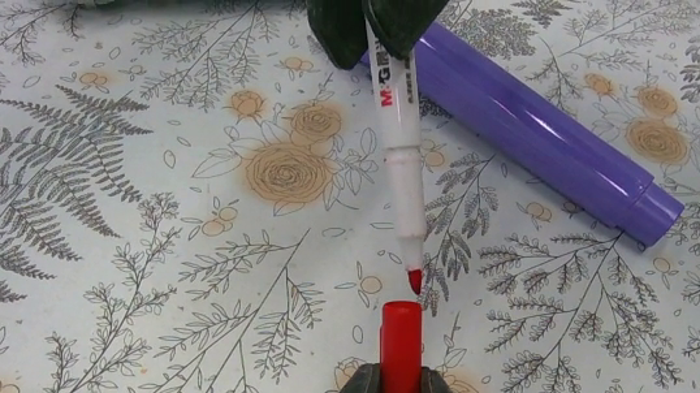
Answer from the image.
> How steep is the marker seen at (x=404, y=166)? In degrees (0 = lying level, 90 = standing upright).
49°.
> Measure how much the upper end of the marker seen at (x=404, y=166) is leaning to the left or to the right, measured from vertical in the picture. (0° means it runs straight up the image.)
To the left by 7°.
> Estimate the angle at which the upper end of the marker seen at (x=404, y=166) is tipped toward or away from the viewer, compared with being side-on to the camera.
Toward the viewer by 6°.
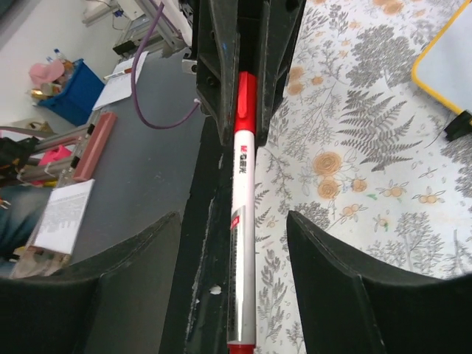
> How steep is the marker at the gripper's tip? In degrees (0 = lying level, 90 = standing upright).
4°.
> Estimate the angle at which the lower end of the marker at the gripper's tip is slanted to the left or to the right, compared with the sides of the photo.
To the left by 1°.
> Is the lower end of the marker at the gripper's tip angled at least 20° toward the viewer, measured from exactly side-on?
Yes.
